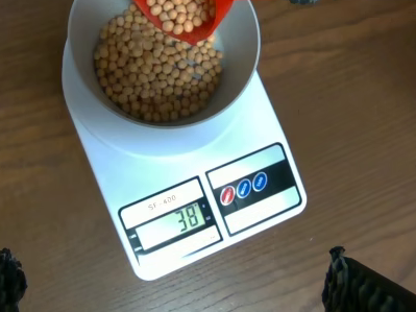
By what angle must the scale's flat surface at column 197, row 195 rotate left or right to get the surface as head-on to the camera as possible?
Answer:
turn it 12 deg left
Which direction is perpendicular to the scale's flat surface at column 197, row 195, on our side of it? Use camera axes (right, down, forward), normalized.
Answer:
[0.24, 0.00, -0.97]
